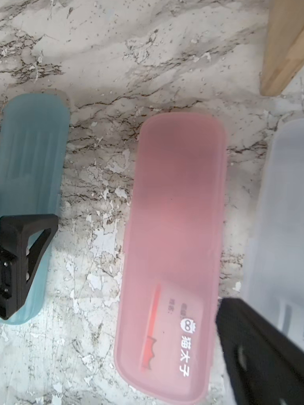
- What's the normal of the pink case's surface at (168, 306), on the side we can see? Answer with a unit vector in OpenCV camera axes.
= (-0.08, -0.03, -1.00)
